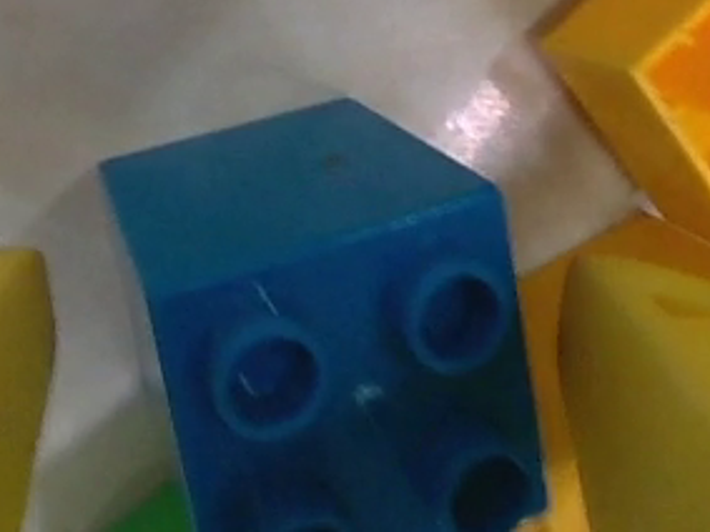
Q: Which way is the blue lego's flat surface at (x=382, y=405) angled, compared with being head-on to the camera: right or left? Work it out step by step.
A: Normal (right, down, forward): [0.32, 0.31, -0.90]
Result: Right.
